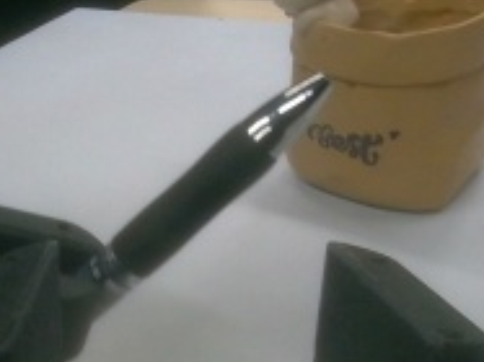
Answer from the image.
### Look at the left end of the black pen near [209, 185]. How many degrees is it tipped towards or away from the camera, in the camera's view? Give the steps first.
Ends: left [100, 282]; right [326, 80]
Axis, right to left (right, down, forward): (-0.74, 0.65, 0.20)
Result: away by 15 degrees

